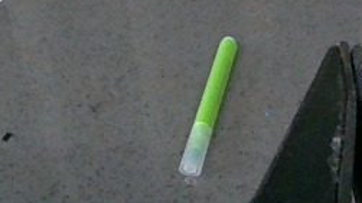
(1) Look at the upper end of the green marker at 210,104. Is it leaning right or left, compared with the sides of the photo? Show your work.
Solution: Ends: upper 230,36; lower 188,175
Result: right
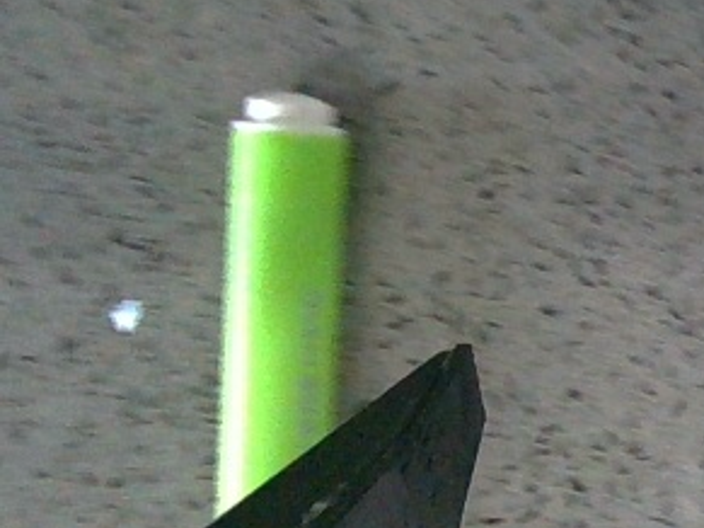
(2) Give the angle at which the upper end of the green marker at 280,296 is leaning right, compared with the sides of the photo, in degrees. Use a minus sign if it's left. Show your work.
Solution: Ends: upper 285,92; lower 276,508
Result: 1
